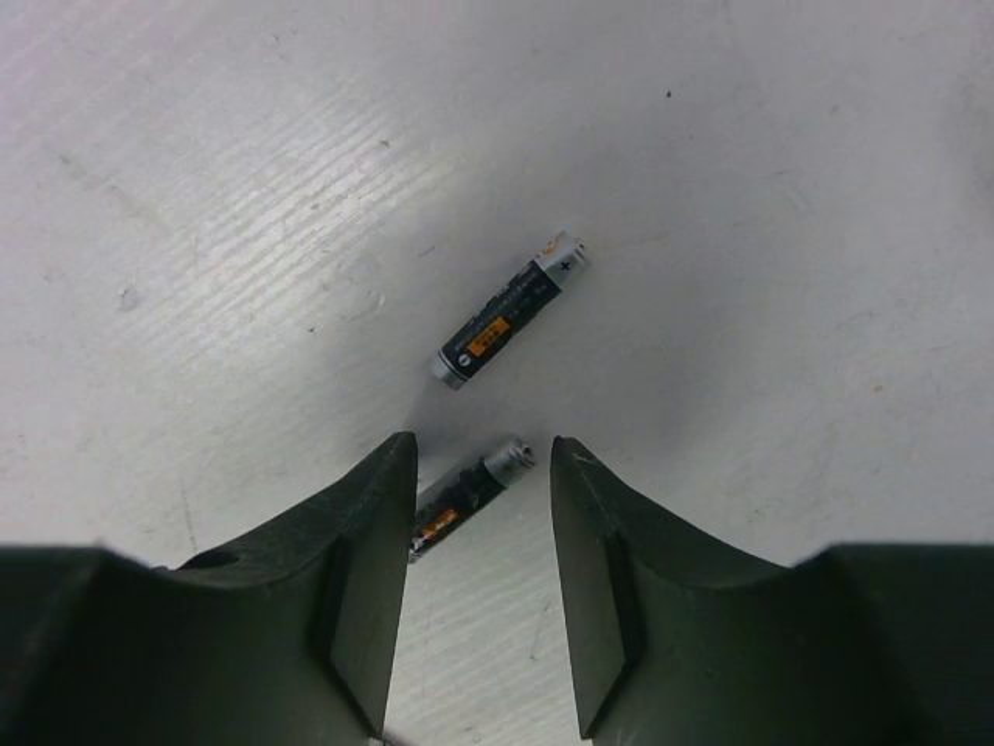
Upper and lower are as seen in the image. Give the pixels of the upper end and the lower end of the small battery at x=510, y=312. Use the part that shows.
x=580, y=241 and x=441, y=381

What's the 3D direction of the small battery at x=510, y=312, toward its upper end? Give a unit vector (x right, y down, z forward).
[0.70, -0.69, -0.21]

